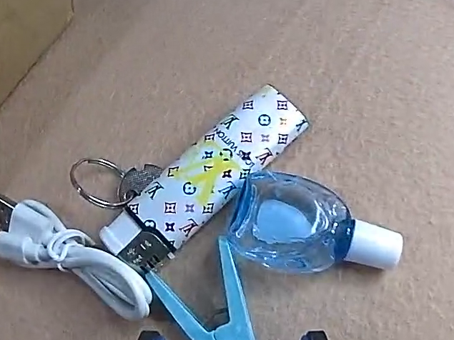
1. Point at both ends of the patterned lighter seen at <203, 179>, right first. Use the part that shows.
<289, 99> and <119, 261>
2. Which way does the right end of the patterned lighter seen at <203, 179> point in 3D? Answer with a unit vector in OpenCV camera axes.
x=0.71, y=-0.68, z=0.17
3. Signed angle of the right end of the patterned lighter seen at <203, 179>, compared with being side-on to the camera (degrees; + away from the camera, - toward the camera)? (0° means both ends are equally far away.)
8
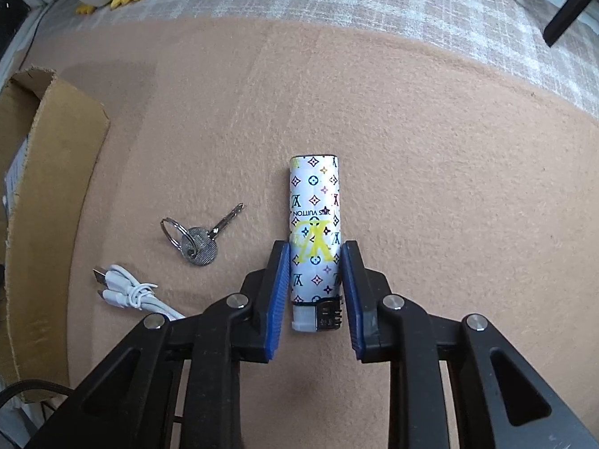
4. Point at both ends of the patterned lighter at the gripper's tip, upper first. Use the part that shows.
<311, 154> and <318, 331>
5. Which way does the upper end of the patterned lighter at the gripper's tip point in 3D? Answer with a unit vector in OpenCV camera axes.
x=-0.03, y=-1.00, z=0.09
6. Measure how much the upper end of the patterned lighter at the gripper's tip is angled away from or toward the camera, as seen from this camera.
away by 1°
